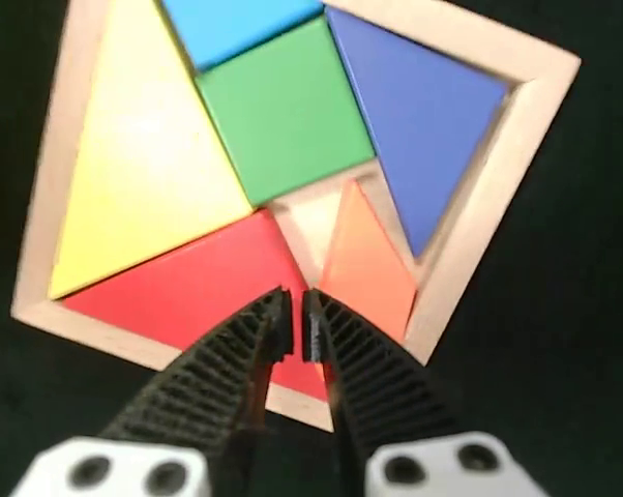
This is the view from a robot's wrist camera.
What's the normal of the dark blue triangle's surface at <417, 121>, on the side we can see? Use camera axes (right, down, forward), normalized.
[-0.10, 0.32, -0.94]
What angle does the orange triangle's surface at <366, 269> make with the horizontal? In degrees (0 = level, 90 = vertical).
2°
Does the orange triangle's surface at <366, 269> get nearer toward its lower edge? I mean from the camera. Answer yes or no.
no
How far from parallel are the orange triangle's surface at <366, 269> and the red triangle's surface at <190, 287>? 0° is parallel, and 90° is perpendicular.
1°
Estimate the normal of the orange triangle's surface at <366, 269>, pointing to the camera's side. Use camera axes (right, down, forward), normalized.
[-0.10, 0.31, -0.95]
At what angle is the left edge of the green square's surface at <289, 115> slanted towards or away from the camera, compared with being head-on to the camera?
8° away from the camera
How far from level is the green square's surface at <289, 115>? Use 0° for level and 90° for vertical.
2°
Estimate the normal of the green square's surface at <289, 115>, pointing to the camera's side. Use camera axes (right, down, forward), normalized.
[-0.09, 0.31, -0.95]
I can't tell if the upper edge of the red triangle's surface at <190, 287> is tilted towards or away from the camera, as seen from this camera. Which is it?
towards the camera
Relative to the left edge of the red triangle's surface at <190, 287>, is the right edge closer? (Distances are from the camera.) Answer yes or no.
yes
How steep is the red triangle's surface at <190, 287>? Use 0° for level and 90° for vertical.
1°
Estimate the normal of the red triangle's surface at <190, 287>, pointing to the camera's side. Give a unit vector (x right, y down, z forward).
[-0.09, 0.32, -0.94]
